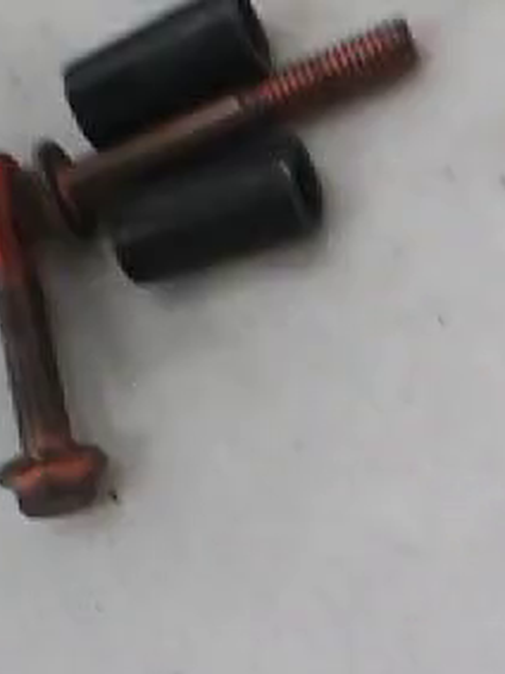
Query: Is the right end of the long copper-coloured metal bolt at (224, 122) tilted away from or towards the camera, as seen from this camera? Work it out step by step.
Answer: Ends: right (414, 39); left (46, 199)
Axis, left to right (right, down, forward): x=0.92, y=-0.31, z=-0.25
Result: towards
